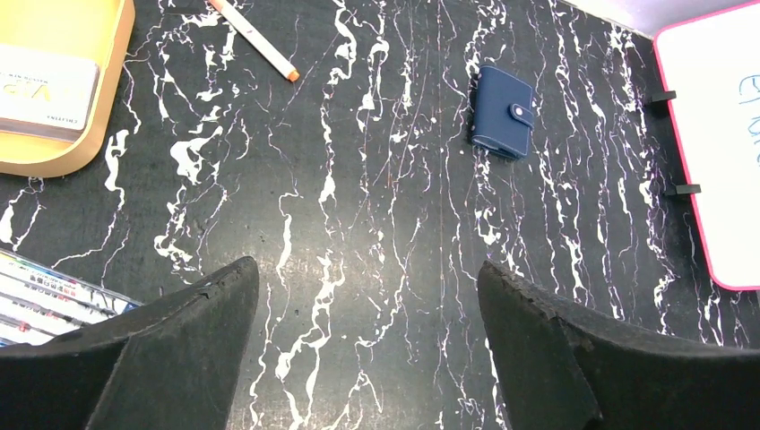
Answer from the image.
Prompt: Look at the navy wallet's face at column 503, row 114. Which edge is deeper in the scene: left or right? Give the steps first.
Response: Normal (right, down, forward): [0.36, -0.23, -0.91]
Result: Right.

